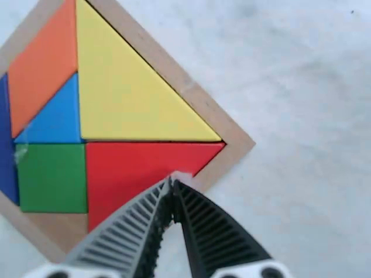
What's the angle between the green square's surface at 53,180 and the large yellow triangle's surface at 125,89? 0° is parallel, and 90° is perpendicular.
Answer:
1 degree
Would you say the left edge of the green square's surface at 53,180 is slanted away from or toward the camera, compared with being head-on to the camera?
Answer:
away from the camera
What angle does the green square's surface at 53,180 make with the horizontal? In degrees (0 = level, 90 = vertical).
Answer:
2 degrees
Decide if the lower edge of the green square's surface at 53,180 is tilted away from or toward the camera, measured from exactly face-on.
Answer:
away from the camera
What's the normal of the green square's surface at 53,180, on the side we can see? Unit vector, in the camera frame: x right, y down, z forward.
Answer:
(-0.08, 0.10, -0.99)
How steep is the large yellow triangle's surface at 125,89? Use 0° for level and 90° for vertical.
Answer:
0 degrees
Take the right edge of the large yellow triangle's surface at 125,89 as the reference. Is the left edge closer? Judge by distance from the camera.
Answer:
no
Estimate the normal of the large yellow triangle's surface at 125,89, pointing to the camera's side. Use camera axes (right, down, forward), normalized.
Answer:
(-0.10, 0.08, -0.99)
